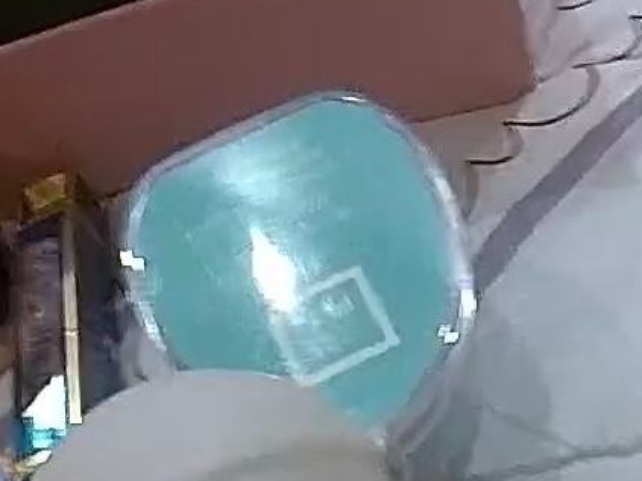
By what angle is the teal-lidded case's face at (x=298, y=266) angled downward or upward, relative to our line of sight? Up by 36 deg.
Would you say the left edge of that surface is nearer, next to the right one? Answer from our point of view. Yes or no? No.
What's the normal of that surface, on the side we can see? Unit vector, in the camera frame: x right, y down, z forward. [-0.28, -0.59, -0.76]
